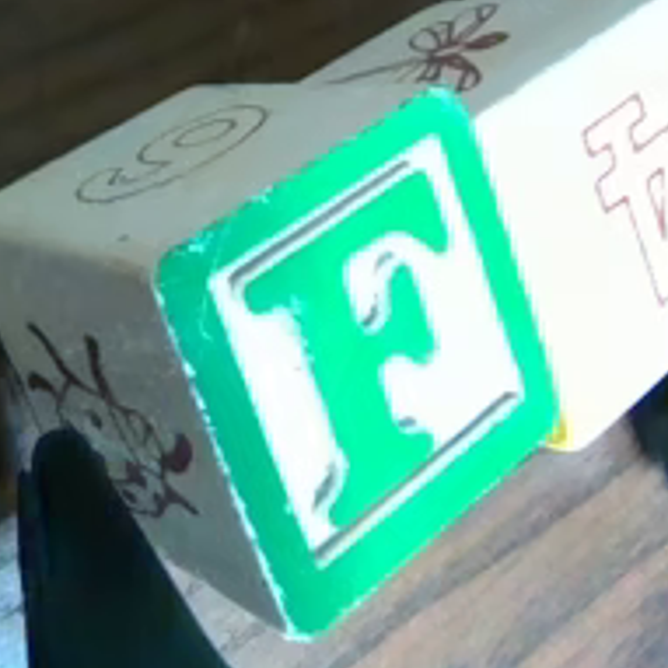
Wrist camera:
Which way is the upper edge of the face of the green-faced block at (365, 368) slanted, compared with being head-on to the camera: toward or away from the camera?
toward
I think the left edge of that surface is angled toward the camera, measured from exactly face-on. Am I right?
yes
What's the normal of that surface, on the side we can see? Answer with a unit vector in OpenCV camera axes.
[0.64, 0.14, -0.75]
